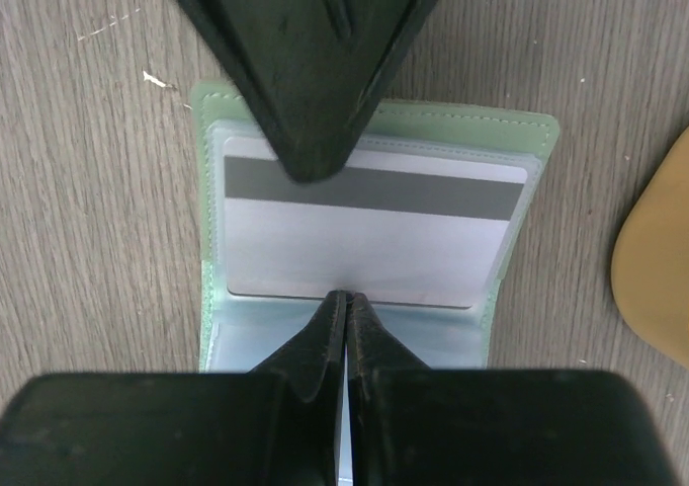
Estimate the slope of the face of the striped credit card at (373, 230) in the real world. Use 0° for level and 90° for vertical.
0°.
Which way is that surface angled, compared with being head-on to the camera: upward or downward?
Downward.
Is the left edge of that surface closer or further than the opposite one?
Closer.
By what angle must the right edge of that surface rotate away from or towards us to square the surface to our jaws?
Turn it towards us by 7°.
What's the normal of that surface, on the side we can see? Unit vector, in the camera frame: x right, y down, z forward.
(0.10, 0.26, -0.96)
